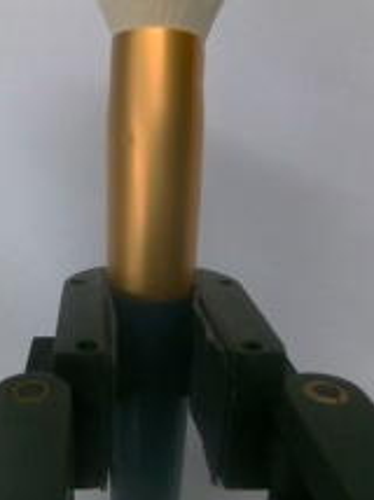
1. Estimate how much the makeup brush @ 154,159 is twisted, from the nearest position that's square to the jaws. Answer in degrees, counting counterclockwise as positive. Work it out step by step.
Ends: upper 159,0; lower 148,300
Axis, lower to upper (right, down, forward): x=0.05, y=-0.98, z=-0.20
Fingers: x=-0.16, y=-0.25, z=0.95
Result: 0
